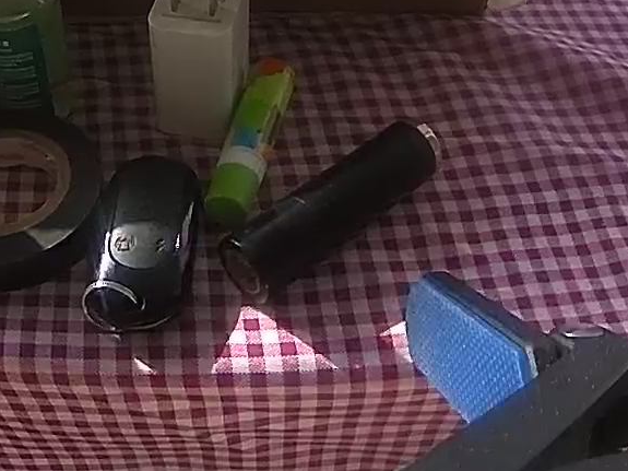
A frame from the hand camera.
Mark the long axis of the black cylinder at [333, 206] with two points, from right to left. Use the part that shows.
[431, 128] and [234, 282]

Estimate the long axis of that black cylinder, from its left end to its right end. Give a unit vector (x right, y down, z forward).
[0.72, -0.56, 0.41]

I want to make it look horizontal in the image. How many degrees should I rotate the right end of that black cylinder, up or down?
turn it down by 38°

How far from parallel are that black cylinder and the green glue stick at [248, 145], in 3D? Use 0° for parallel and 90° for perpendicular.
34°

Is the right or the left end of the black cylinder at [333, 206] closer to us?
left

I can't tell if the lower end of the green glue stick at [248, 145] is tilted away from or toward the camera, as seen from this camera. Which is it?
toward

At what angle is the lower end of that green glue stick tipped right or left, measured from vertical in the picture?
left by 19°

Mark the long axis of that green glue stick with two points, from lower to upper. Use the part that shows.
[218, 231] and [277, 59]

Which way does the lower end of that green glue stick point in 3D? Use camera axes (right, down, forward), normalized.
[-0.22, 0.82, -0.53]

